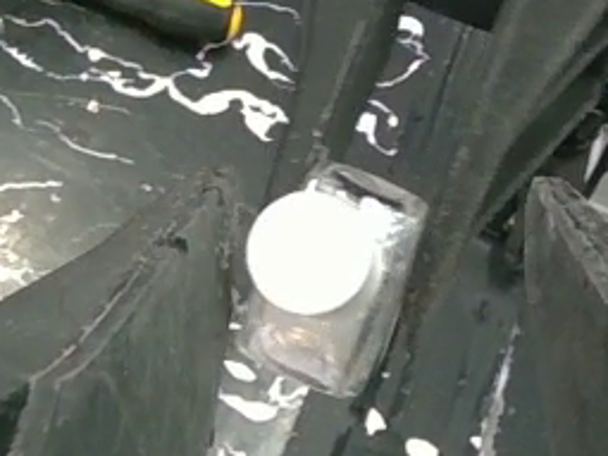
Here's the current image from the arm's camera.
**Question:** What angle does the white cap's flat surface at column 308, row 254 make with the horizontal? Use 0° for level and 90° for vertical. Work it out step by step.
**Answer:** Normal (right, down, forward): [-0.16, -0.05, -0.99]
Up: [0.27, -0.34, -0.90]
Result: 30°

